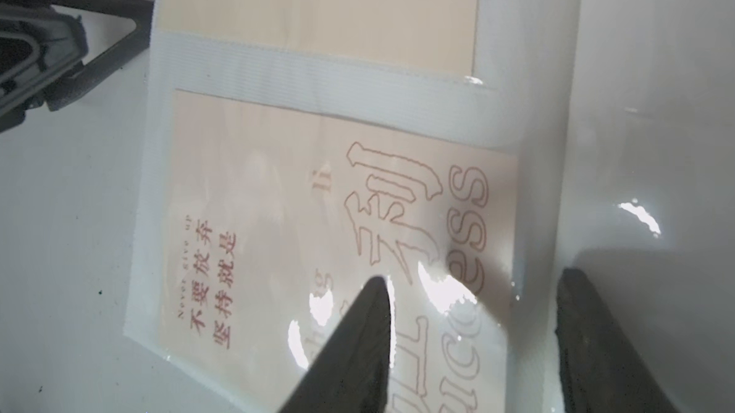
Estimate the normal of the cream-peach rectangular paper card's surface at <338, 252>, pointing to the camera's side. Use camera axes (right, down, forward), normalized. [-0.60, 0.27, -0.75]
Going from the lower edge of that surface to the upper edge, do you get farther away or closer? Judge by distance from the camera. closer
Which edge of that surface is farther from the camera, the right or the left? left
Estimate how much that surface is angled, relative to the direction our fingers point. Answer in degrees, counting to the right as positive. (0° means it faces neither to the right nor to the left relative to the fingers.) -31
